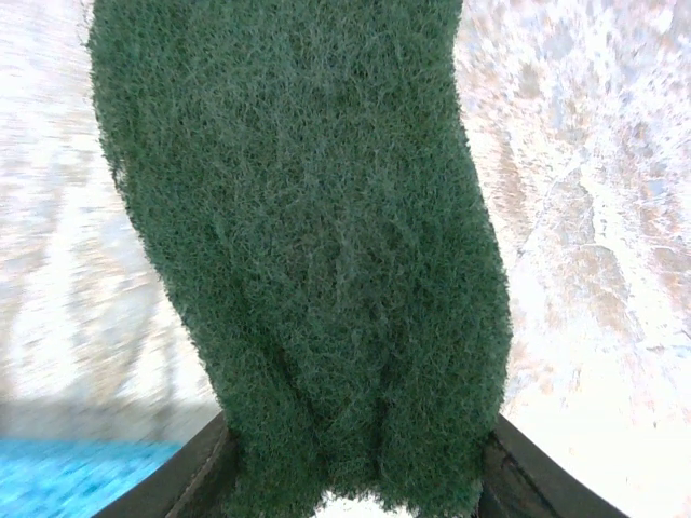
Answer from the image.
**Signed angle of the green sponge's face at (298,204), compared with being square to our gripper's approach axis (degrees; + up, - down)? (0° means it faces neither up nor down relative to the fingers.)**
19

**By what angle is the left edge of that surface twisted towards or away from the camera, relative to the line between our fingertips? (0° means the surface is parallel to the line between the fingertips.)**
1 degree away

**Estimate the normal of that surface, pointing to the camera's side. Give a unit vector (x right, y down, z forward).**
(-0.04, 0.11, -0.99)

